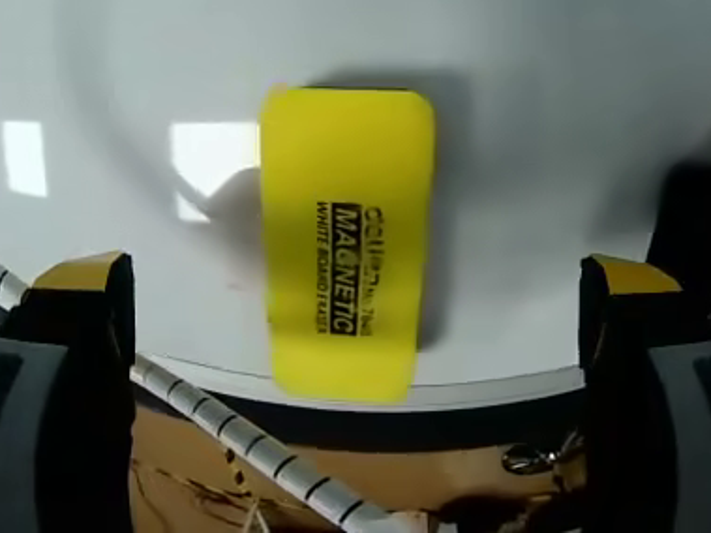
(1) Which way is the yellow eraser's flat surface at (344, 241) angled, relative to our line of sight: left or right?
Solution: left
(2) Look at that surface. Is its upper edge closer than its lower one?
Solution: yes
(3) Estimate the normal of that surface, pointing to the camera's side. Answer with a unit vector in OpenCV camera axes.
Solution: x=-0.11, y=0.42, z=-0.90
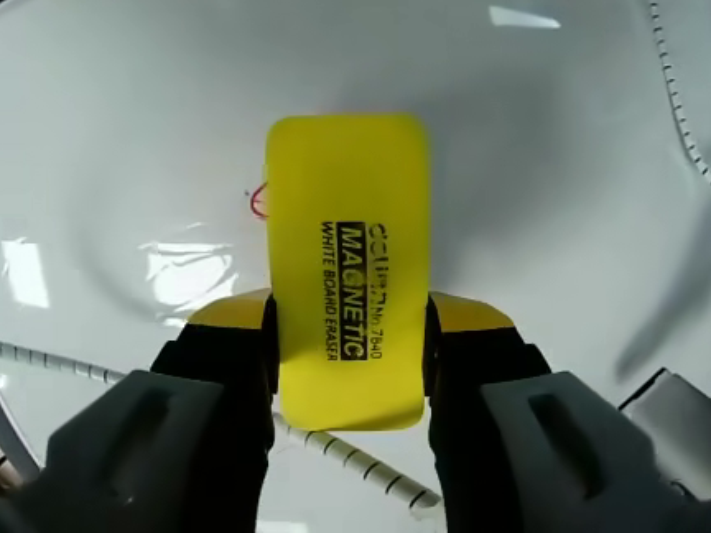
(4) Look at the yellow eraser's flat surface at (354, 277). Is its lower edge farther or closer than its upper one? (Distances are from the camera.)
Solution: farther
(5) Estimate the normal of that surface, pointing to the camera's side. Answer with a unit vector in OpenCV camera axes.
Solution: x=-0.01, y=0.27, z=-0.96
